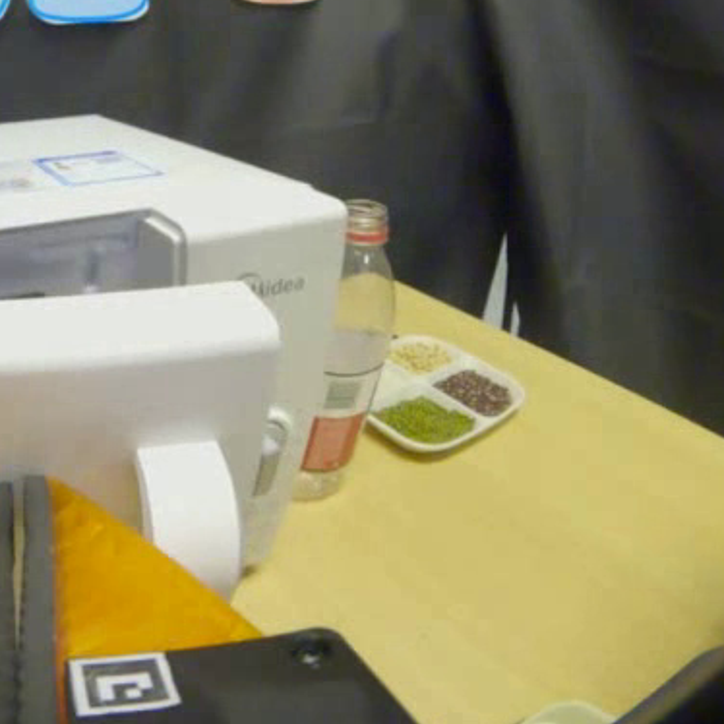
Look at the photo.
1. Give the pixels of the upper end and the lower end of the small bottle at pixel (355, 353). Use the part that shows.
(376, 200) and (316, 502)
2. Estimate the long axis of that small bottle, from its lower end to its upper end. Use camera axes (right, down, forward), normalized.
(0.14, -0.84, -0.53)
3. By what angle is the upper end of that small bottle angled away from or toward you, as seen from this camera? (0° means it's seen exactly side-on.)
toward me by 34 degrees
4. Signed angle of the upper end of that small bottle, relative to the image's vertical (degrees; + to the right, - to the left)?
11
